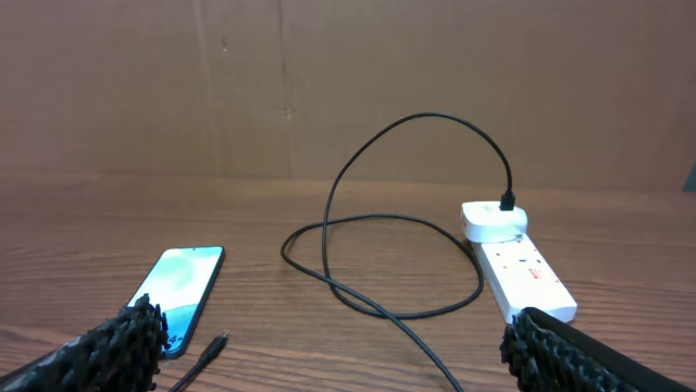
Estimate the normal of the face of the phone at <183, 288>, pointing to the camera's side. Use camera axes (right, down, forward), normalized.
x=-0.04, y=-0.89, z=-0.45

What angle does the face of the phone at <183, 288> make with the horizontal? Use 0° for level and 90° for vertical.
1 deg.

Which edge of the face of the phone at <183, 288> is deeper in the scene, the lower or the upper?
Upper.

